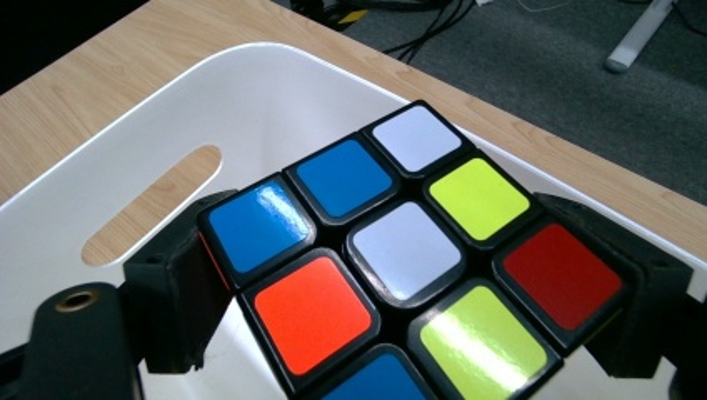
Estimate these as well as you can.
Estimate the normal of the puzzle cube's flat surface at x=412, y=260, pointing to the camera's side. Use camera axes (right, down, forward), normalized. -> [-0.01, -0.51, -0.86]
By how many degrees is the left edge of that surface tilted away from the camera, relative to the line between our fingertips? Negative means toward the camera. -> 1
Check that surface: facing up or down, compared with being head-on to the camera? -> up
